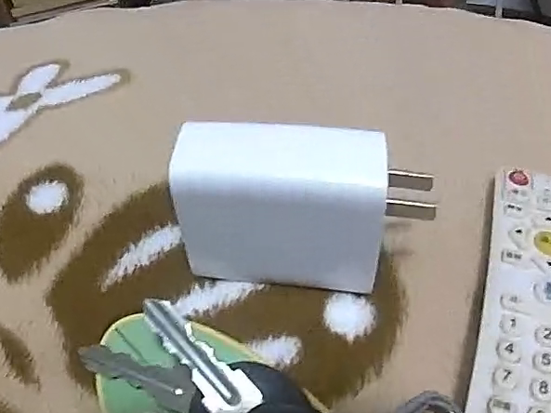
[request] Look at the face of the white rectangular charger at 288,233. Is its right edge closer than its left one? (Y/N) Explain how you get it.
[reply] Normal (right, down, forward): x=-0.12, y=0.69, z=-0.71
Result: Y
